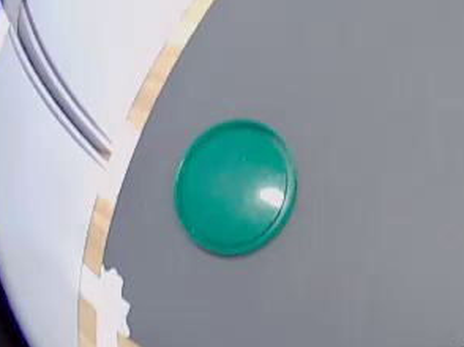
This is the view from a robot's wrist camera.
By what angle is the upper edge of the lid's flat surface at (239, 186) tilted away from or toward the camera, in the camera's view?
24 deg away from the camera

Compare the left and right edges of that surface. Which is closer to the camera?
the right edge

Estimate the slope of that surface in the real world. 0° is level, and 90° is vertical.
1 deg

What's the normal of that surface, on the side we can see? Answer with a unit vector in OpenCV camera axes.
x=-0.40, y=-0.41, z=-0.82

